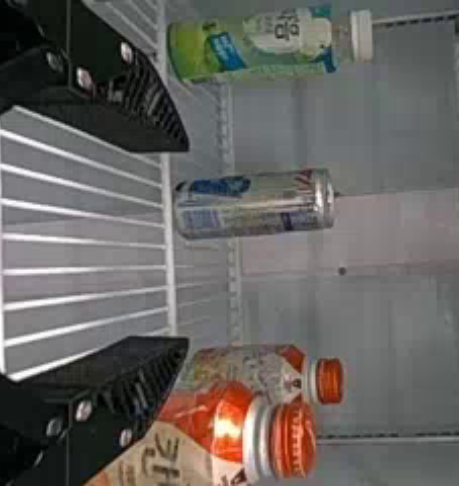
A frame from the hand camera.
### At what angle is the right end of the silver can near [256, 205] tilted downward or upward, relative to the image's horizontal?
up by 7°

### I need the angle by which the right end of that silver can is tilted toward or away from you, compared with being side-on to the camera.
toward by 16°

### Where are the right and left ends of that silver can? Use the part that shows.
[333, 196] and [175, 214]

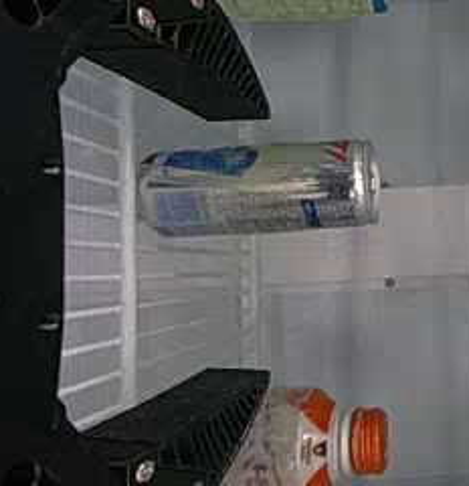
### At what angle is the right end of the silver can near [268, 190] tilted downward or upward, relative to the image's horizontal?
up by 3°

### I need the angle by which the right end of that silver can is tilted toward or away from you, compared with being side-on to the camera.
toward by 20°

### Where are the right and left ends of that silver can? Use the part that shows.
[379, 185] and [137, 197]

